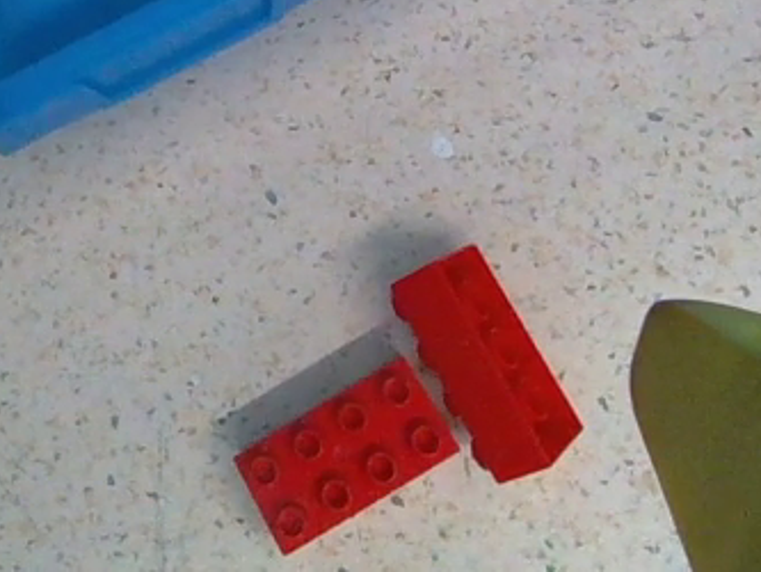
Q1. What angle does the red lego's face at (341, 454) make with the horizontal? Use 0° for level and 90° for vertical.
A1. 2 degrees

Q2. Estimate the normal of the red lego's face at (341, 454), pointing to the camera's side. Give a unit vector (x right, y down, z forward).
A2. [0.05, -0.07, -1.00]

